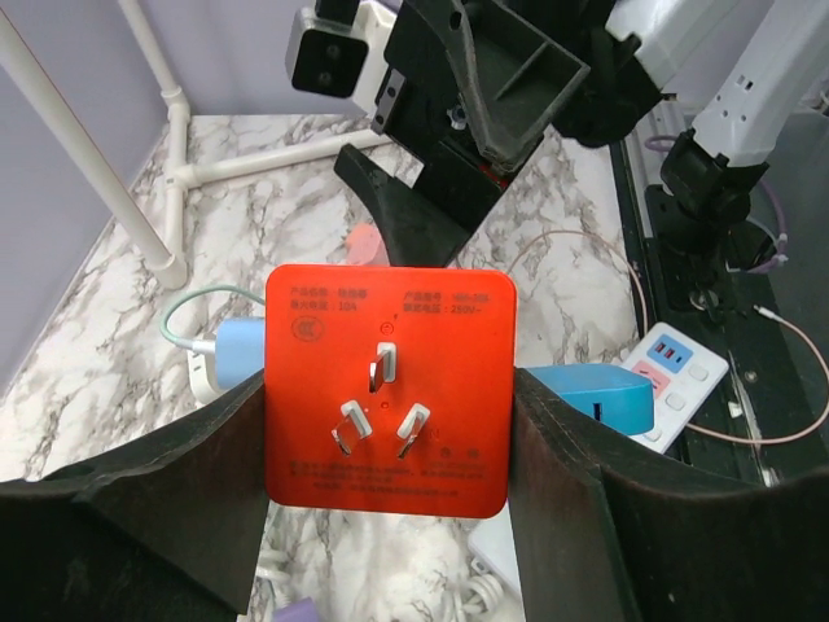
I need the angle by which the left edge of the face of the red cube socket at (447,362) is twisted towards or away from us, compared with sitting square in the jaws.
Away by 4 degrees

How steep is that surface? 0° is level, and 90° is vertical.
38 degrees

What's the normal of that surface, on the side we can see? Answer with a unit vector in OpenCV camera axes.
x=-0.08, y=0.05, z=-1.00

